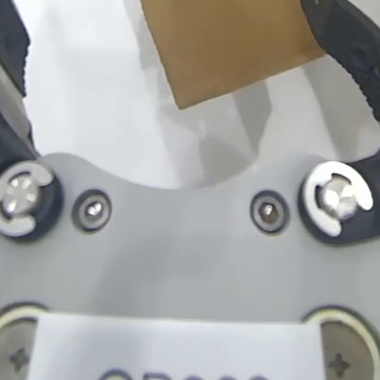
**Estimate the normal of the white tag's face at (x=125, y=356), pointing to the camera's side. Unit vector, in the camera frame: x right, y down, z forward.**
[0.01, -0.29, -0.96]

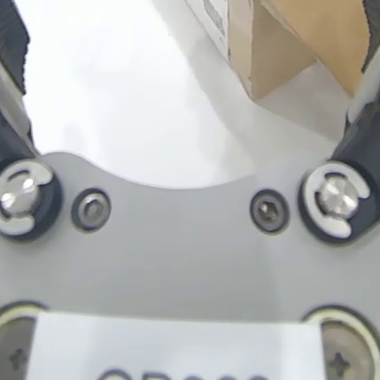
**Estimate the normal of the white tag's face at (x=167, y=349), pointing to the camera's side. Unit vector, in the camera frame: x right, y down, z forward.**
[-0.04, -0.07, -1.00]

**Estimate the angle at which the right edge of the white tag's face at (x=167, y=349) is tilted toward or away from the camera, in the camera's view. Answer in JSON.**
{"direction": "toward", "degrees": 5}

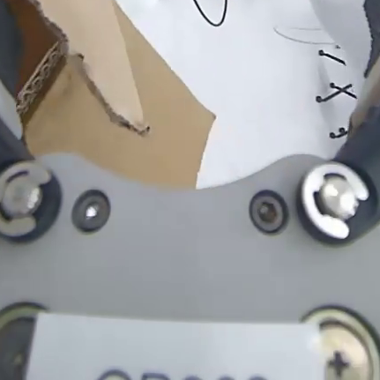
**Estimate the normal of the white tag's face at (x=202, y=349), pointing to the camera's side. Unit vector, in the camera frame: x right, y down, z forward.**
[-0.01, -0.43, -0.90]

